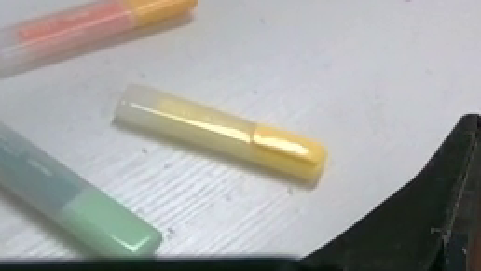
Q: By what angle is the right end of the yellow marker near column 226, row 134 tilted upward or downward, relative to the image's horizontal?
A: 17 degrees down
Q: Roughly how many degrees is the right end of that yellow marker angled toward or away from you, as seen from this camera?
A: 6 degrees toward
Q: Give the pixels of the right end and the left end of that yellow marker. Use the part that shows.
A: column 325, row 163 and column 119, row 102
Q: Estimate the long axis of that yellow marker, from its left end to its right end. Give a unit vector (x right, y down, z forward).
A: [0.94, 0.32, -0.08]
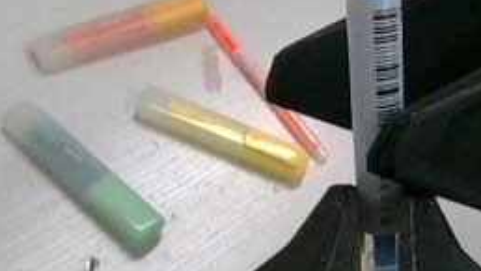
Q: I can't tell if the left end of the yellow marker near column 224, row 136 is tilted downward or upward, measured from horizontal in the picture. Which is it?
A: up
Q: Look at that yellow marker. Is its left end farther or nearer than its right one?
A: farther
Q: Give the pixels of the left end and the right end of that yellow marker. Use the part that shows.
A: column 138, row 100 and column 306, row 171
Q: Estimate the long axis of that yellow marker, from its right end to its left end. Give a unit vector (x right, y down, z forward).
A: [-0.91, -0.39, 0.13]
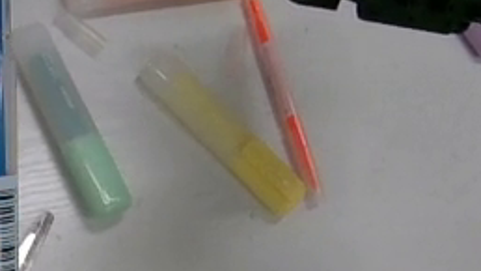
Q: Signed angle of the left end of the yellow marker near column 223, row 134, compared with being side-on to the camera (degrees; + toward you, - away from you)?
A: -2
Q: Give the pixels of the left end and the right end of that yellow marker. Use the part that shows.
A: column 149, row 61 and column 296, row 207
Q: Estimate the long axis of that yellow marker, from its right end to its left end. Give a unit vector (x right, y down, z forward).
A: [-0.71, -0.71, 0.03]
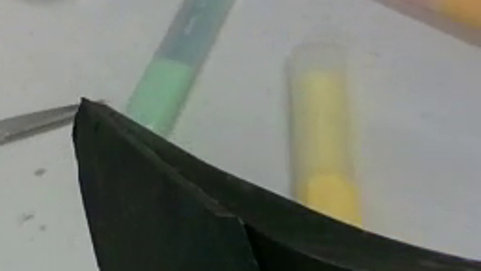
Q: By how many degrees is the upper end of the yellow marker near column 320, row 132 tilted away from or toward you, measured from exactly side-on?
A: 33 degrees away
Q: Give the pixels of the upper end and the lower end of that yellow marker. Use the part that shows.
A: column 315, row 43 and column 326, row 223
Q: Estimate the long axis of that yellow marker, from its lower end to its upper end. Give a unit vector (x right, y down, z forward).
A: [0.04, -0.85, 0.53]
